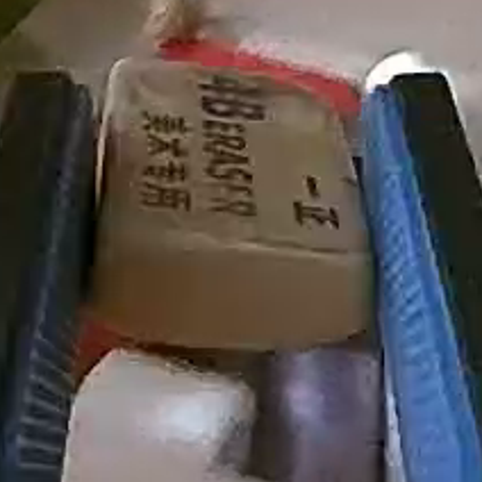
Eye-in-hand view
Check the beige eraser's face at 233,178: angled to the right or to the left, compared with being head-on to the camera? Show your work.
Normal (right, down, forward): x=0.20, y=-0.74, z=-0.64
Result: To the right.
